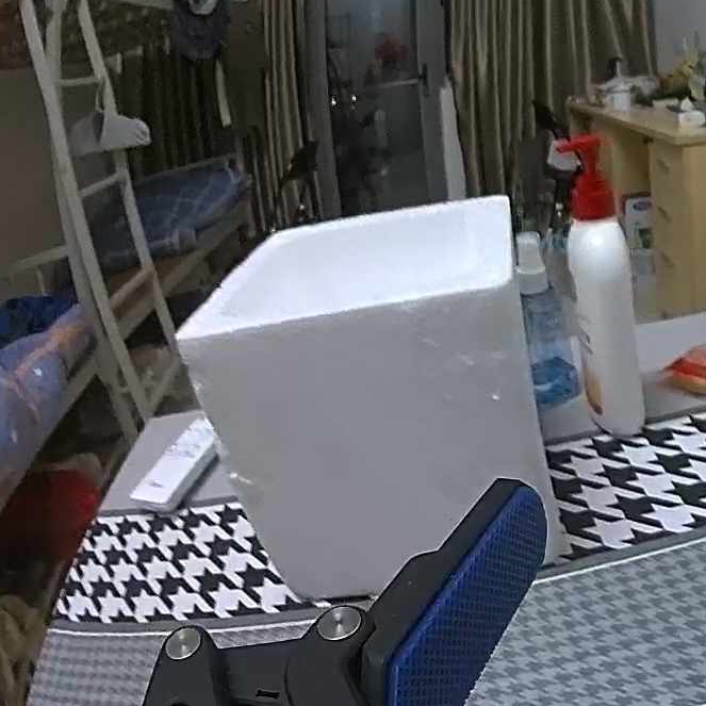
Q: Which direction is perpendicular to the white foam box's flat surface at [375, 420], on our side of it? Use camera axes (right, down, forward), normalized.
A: [-0.19, 0.43, -0.88]
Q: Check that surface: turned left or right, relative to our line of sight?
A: left
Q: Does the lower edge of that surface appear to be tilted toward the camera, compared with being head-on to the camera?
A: no
